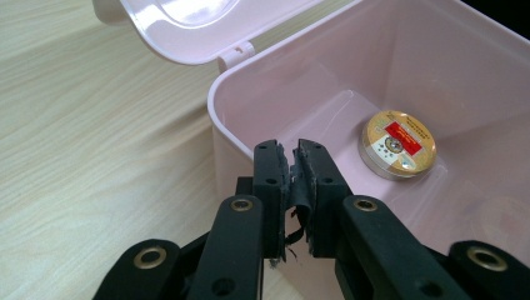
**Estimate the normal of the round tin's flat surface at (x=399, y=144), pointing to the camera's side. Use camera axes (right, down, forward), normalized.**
(0.10, -0.47, -0.88)

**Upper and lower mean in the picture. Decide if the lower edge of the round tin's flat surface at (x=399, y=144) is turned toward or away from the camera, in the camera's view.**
toward the camera

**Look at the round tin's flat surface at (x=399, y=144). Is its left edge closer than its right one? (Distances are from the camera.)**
yes

